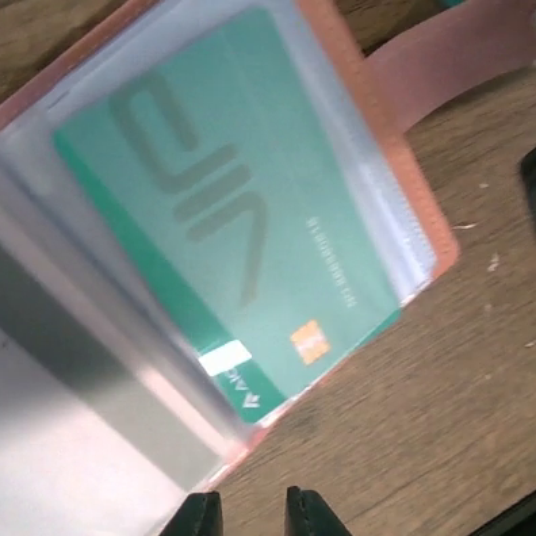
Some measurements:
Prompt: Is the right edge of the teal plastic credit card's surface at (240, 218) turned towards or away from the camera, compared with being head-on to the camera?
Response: Away

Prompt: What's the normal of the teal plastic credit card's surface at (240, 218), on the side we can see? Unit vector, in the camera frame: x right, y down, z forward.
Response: [0.39, 0.19, -0.90]

